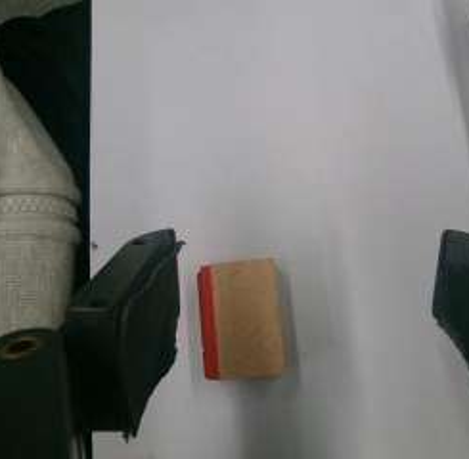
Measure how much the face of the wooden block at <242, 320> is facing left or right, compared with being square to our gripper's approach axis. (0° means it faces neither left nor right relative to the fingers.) 1 deg right
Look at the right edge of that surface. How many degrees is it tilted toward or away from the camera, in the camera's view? 3 deg toward the camera
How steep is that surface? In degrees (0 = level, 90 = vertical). 4 deg
